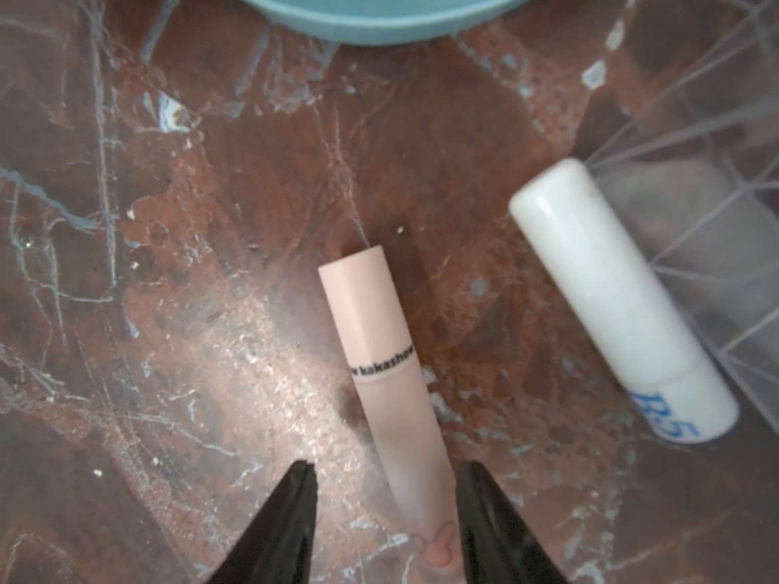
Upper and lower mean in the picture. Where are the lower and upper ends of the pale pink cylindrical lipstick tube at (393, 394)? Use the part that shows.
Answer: (452, 570) and (346, 256)
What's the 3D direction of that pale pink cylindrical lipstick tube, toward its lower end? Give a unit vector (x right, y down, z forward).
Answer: [0.32, 0.93, 0.19]
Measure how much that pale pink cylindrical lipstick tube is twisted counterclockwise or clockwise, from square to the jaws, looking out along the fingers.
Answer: counterclockwise by 20 deg
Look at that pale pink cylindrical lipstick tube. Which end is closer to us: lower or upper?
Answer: upper
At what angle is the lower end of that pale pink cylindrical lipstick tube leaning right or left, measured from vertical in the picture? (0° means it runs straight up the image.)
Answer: right by 19 deg
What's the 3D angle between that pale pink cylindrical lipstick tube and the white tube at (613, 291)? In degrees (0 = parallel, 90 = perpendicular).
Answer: 19 deg
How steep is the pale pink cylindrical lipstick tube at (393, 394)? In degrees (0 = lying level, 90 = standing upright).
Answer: 3 deg
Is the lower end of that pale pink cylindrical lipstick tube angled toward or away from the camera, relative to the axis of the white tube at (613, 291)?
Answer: away
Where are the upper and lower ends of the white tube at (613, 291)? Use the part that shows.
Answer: (536, 176) and (712, 438)
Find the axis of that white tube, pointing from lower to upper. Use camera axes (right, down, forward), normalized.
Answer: [-0.59, -0.80, -0.07]
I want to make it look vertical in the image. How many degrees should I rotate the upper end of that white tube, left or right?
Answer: turn it right by 34 deg
